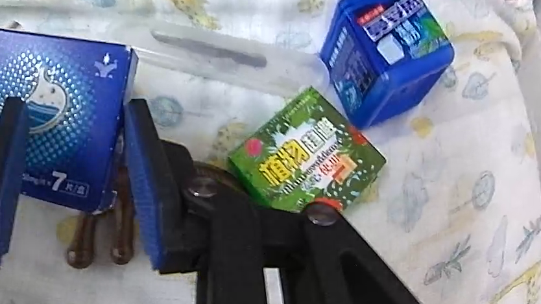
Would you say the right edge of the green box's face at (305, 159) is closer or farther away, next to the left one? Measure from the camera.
Farther away
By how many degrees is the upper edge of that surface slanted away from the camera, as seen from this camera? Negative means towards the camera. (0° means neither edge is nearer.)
20
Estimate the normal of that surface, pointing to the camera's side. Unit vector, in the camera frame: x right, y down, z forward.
(0.15, -0.35, -0.93)
